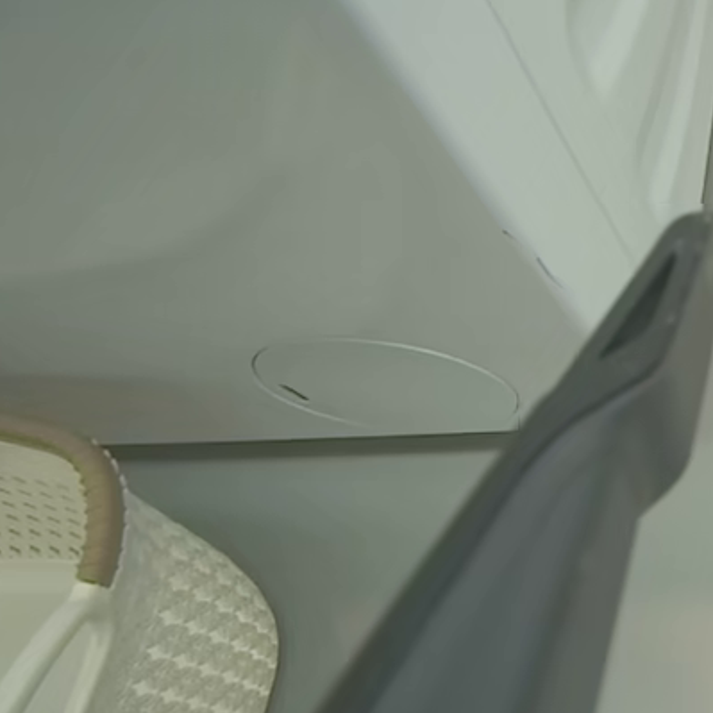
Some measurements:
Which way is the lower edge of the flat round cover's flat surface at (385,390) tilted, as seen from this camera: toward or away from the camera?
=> away
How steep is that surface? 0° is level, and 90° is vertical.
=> 88 deg
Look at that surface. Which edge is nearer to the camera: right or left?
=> right
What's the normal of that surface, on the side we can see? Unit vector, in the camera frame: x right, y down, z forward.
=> x=-0.24, y=0.89, z=-0.38
